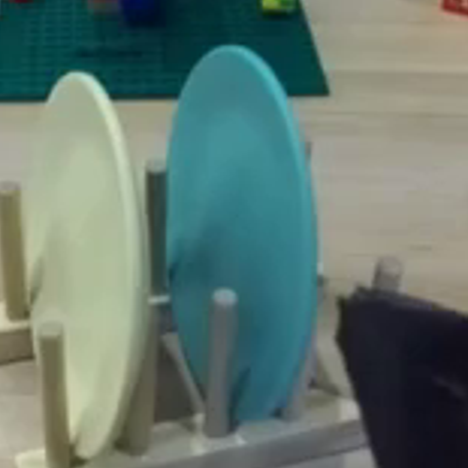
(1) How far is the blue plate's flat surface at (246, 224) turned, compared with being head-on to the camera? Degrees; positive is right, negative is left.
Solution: -67
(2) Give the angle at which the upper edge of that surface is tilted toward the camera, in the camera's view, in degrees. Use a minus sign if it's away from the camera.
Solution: 6
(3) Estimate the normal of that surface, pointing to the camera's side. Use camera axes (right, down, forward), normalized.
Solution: (-0.92, 0.04, -0.39)
